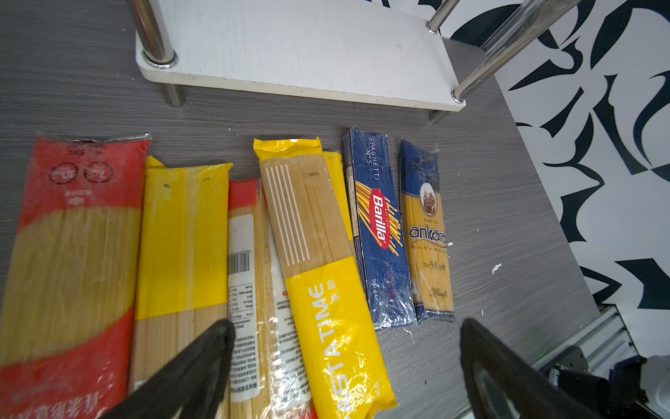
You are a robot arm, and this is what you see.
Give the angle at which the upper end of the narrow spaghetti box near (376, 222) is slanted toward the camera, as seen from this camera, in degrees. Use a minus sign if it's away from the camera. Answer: -14
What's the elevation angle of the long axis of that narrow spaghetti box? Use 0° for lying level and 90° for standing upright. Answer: 0°
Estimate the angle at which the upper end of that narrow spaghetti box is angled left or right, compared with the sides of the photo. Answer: left by 8°
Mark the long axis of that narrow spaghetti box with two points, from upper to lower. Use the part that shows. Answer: (362, 126) and (392, 327)
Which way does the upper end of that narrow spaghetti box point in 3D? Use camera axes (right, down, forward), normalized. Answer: x=-0.10, y=-0.95, z=0.29
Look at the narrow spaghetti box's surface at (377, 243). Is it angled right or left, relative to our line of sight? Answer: right
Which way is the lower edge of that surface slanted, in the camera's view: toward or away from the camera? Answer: toward the camera
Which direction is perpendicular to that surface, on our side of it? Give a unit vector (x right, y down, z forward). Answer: x=0.34, y=-0.30, z=-0.89
